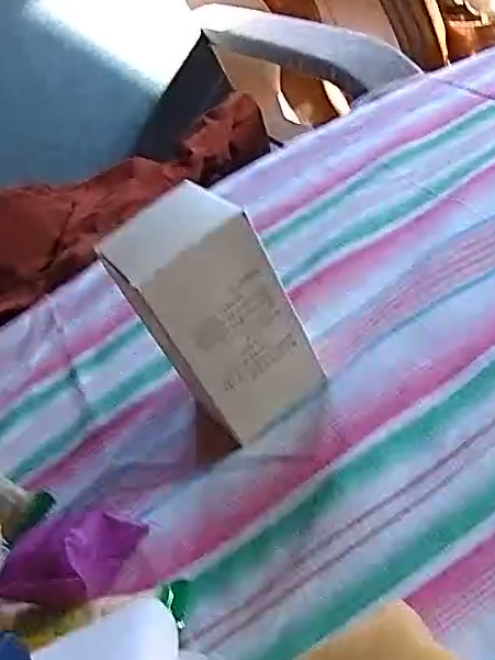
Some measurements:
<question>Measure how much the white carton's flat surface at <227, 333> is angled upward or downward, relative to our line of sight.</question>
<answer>down by 26°</answer>
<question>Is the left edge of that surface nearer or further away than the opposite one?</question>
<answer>nearer</answer>
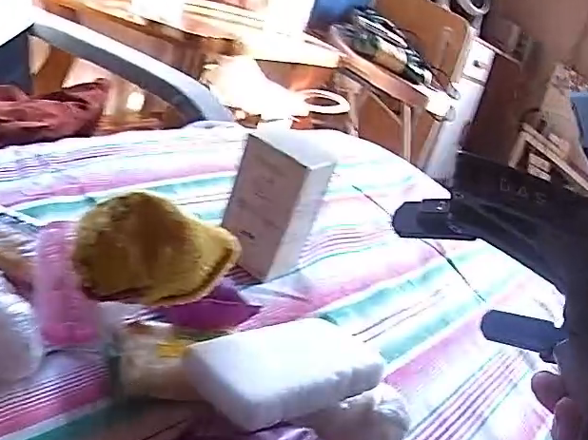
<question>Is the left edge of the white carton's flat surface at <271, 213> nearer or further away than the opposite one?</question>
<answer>further away</answer>
